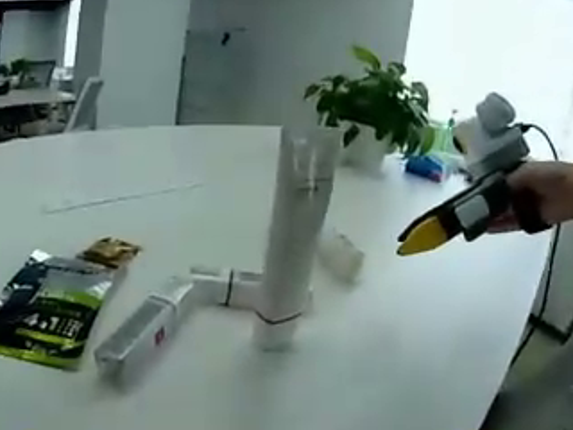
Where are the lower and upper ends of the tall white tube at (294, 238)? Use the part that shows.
(271, 350) and (315, 126)

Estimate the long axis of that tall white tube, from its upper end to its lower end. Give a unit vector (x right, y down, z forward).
x=-0.17, y=0.93, z=0.32

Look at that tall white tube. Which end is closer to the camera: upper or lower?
upper

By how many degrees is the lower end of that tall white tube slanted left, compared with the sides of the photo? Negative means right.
11

